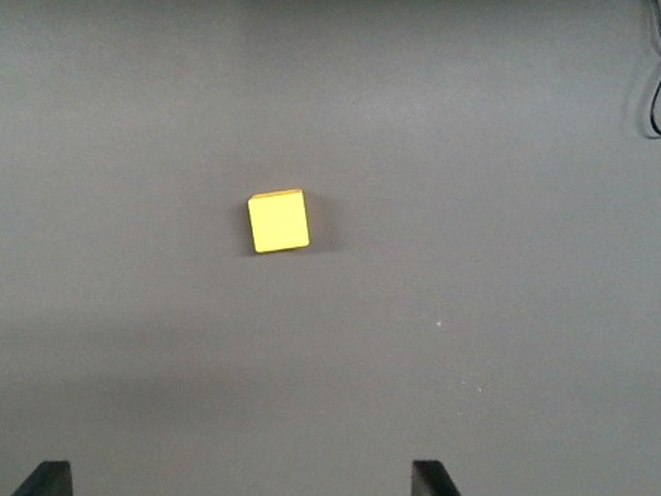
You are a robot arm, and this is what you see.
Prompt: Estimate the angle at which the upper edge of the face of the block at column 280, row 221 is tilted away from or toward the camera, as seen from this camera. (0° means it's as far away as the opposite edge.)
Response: toward by 5 deg

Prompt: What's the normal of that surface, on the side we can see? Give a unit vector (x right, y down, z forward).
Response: (0.10, 0.13, -0.99)

